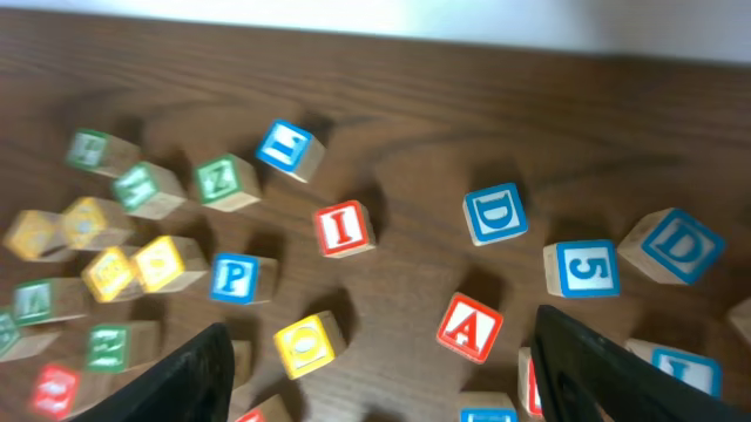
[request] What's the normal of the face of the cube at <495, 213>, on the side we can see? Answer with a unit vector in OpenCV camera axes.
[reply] x=-0.20, y=-0.17, z=-0.96
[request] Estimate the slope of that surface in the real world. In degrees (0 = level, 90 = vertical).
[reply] 1 degree
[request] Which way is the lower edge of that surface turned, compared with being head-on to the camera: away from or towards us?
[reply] Towards us
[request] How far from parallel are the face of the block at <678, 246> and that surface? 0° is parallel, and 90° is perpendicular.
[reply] 1 degree
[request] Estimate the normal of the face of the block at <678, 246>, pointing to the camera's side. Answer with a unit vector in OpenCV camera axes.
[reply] x=-0.18, y=-0.17, z=-0.97
